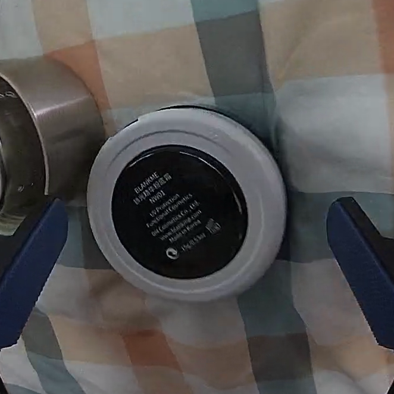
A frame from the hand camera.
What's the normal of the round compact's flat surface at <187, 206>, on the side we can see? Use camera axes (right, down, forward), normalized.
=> x=-0.20, y=0.35, z=-0.91
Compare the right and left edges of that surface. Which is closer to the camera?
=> The right edge
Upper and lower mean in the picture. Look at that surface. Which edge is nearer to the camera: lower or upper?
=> The upper edge
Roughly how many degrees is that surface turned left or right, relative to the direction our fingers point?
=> Left by 12°
